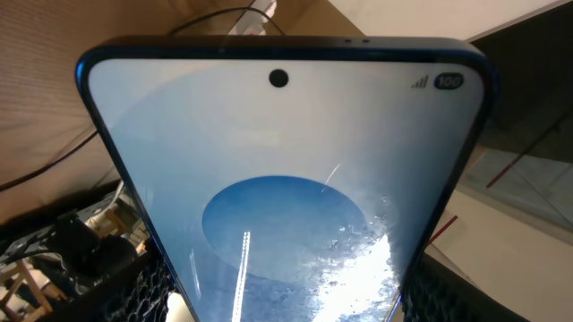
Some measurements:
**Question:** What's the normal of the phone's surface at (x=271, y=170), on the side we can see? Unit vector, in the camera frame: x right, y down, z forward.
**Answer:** (-0.03, 0.54, -0.84)

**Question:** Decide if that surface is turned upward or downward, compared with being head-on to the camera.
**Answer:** Down.

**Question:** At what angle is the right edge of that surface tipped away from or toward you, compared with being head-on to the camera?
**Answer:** Toward by 5 degrees.

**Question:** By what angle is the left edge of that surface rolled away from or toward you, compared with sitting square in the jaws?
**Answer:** Away by 1 degree.

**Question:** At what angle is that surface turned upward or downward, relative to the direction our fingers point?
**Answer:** Down by 7 degrees.

